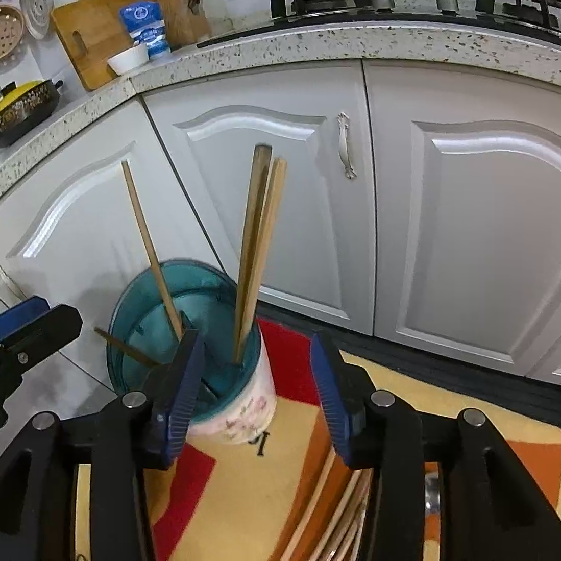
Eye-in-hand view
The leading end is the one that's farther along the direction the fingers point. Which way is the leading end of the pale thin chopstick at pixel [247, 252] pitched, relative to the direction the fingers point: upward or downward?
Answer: Downward.
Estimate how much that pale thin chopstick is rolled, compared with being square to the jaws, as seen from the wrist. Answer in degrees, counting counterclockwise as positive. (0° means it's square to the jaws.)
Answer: -8
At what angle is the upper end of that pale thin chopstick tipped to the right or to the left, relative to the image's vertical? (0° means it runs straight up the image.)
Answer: To the right by 8°.
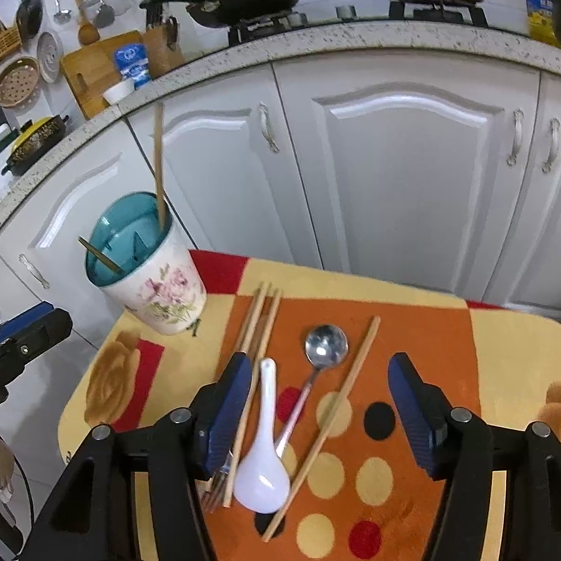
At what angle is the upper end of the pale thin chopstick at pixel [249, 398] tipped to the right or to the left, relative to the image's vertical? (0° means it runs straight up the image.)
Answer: To the right by 14°.
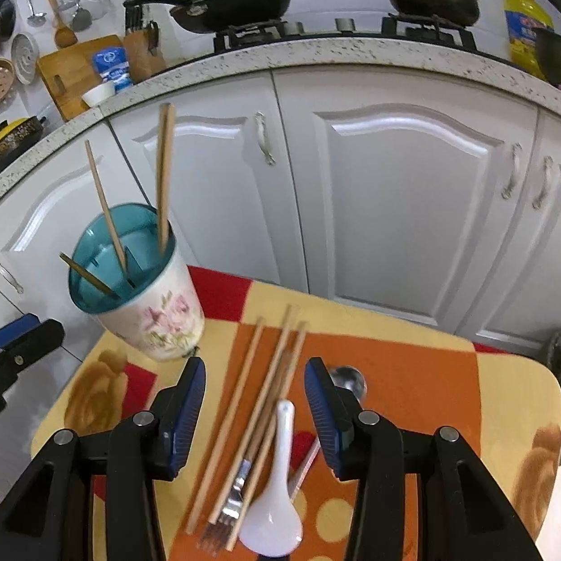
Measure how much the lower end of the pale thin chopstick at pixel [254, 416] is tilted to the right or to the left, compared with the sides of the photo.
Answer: To the left by 21°.
